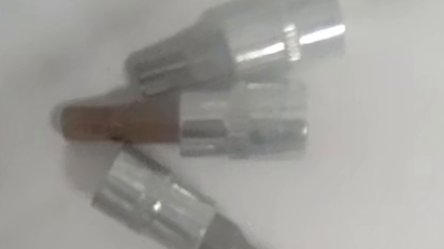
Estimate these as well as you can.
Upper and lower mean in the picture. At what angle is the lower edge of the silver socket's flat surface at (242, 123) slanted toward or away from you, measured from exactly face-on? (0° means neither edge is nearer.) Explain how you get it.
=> Normal (right, down, forward): x=0.09, y=-0.03, z=-1.00
Result: 2 degrees toward me
